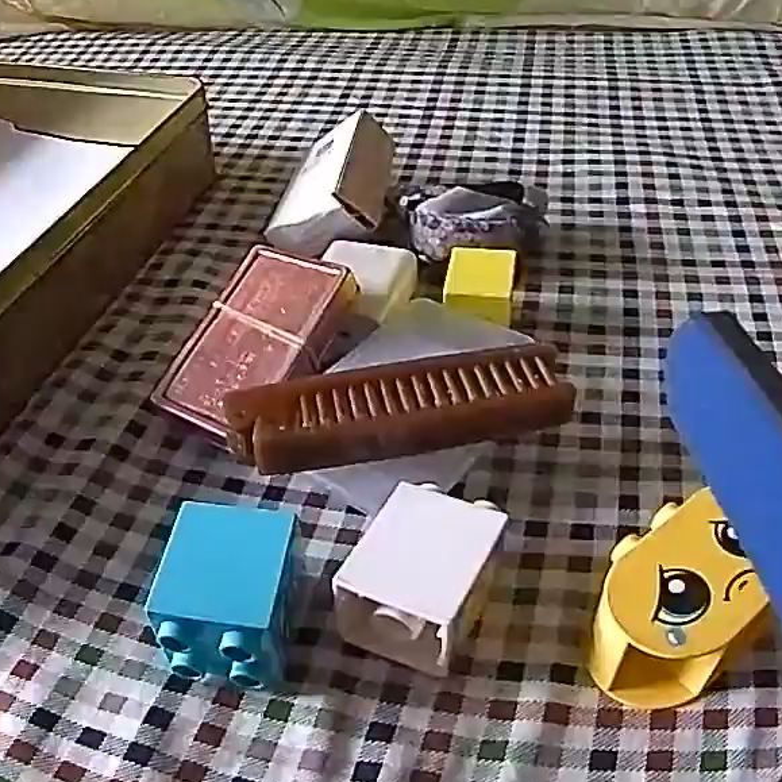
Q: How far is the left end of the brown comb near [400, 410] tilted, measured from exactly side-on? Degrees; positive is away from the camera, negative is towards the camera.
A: -10
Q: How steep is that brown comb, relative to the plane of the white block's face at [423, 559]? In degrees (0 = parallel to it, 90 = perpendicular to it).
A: 2°
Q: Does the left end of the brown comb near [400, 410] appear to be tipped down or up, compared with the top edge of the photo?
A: down
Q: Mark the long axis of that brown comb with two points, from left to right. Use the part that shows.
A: [226, 434] and [573, 377]
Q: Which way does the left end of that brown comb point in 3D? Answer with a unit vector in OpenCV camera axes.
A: x=-0.98, y=0.15, z=-0.16
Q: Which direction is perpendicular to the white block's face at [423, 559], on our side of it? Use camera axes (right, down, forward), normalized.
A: x=-0.04, y=-0.72, z=-0.69
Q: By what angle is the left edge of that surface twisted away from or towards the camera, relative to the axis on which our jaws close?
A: 5° away
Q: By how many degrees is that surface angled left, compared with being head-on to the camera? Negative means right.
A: 0
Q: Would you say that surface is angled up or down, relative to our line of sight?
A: up
